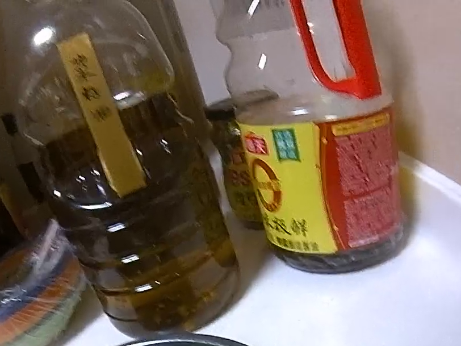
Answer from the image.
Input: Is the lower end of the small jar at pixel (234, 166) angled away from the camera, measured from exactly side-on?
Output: Yes.
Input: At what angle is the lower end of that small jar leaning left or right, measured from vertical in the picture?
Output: Right by 14 degrees.
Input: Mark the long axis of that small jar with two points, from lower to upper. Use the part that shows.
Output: (250, 231) and (217, 101)
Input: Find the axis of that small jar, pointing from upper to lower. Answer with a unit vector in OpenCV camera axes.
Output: x=0.24, y=0.94, z=0.25
